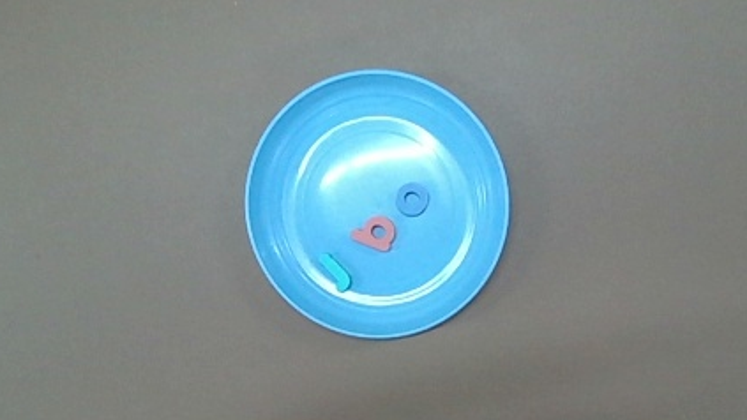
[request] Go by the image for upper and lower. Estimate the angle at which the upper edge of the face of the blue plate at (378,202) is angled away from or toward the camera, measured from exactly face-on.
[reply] Away from the camera by 2°.
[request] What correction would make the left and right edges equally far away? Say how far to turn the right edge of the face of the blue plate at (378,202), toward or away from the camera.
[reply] Turn it away from the camera by 3°.
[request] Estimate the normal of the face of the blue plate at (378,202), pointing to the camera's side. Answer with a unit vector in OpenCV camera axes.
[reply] [-0.06, -0.02, -1.00]
